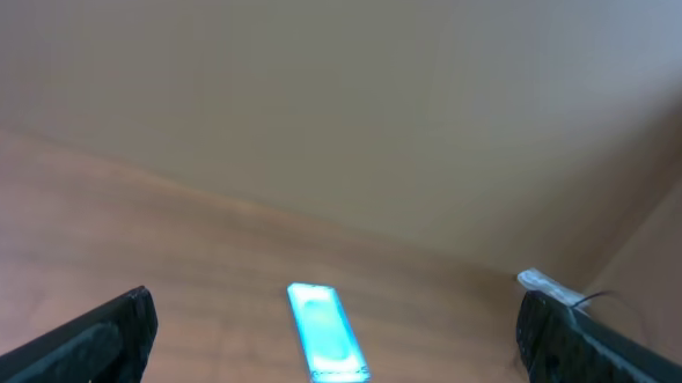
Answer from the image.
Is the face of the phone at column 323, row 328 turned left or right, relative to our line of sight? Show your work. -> Normal (right, down, forward): (0.43, -0.83, -0.35)
Result: Right.
